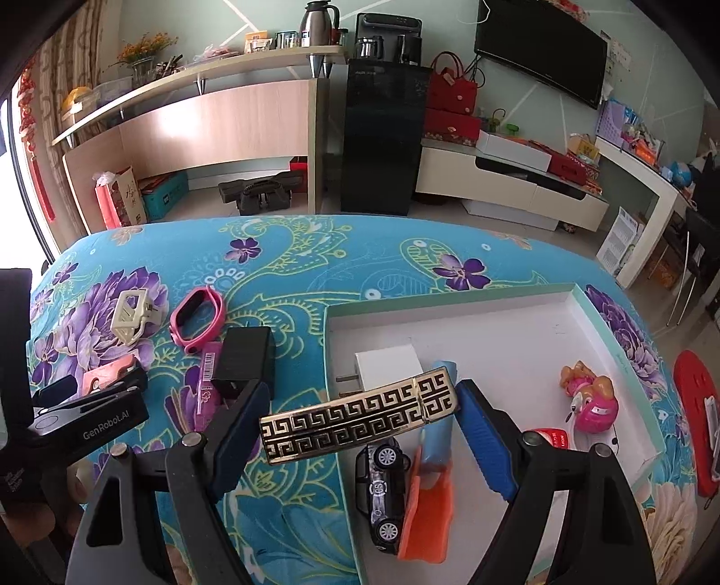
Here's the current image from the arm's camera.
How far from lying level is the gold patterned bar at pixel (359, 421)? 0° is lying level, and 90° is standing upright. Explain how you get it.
Ends: right (453, 387); left (263, 445)
Axis, left to right (right, down, forward): x=0.95, y=-0.23, z=0.20
Up: x=0.06, y=-0.70, z=-0.72
Result: 4°.
